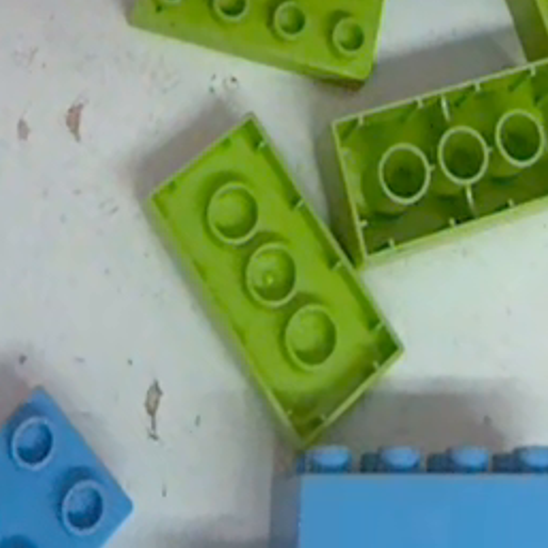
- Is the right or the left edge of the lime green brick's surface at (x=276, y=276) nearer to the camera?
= the left edge
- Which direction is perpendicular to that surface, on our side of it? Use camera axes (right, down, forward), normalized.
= x=0.15, y=-0.13, z=-0.98
